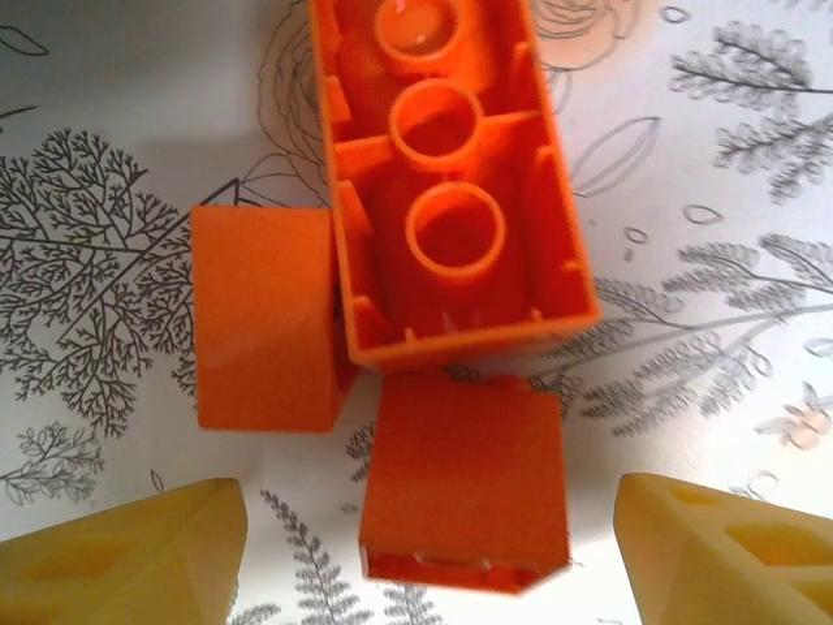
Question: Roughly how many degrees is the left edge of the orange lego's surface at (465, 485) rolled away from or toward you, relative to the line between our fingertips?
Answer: toward me by 7°

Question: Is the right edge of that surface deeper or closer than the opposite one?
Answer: deeper

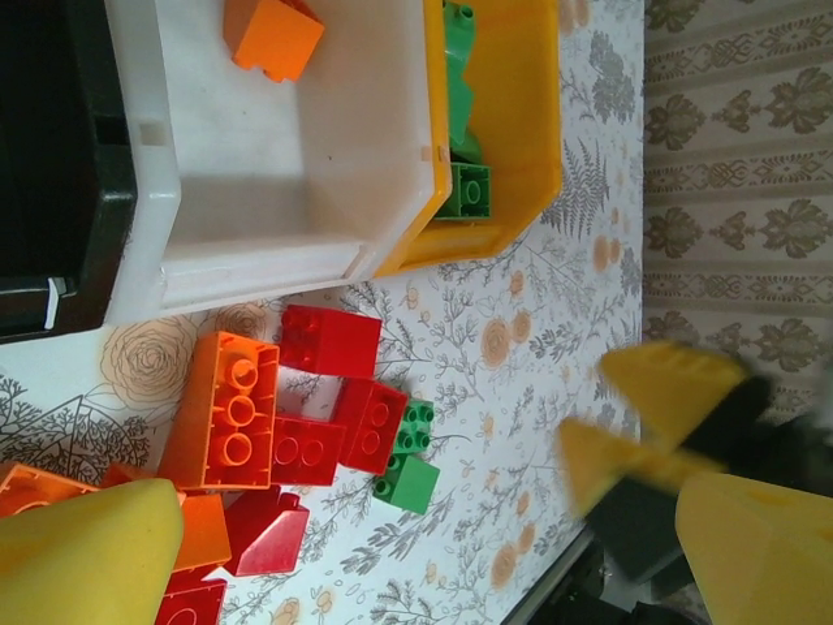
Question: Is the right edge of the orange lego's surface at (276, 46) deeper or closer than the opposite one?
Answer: deeper

